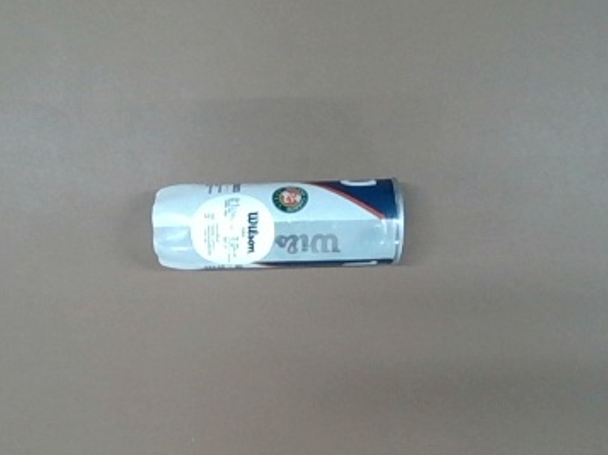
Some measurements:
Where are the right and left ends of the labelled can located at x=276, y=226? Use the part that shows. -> x=402, y=224 and x=152, y=227
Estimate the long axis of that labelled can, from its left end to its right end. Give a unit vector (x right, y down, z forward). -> [1.00, -0.01, 0.06]
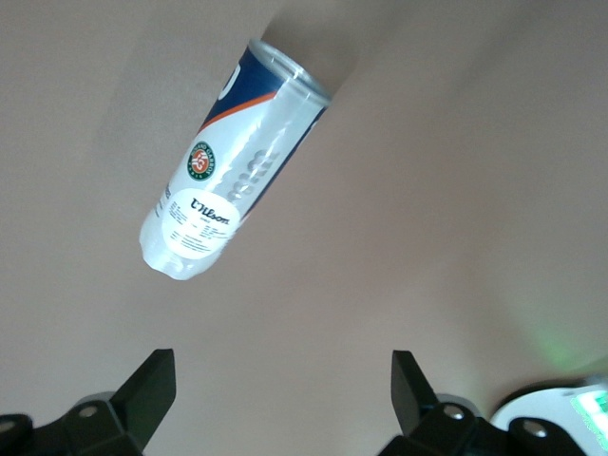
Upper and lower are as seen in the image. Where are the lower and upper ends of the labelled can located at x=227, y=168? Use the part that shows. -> x=161, y=272 and x=296, y=62
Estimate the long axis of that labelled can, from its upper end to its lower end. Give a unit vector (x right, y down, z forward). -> [-0.58, 0.71, 0.39]
